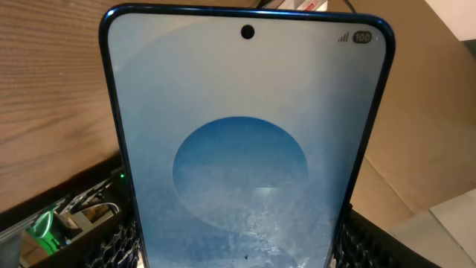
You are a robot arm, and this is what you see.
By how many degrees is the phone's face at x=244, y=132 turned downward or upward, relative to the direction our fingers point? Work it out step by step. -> Normal (right, down, forward): (-0.01, 0.38, -0.92)
Fingers: (0.01, -0.44, 0.90)
Result: upward by 4°
